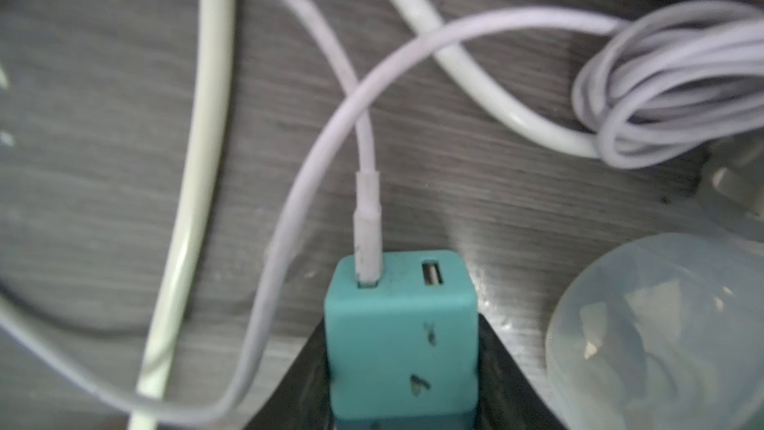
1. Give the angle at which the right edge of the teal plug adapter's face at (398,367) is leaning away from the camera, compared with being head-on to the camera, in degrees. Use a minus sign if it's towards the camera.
0
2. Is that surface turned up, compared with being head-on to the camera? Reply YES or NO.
NO
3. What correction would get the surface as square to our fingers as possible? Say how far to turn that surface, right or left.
turn it left by 1°
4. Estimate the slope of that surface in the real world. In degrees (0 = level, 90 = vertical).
12°
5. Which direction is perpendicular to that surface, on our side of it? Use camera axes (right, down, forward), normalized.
x=-0.05, y=0.22, z=-0.97
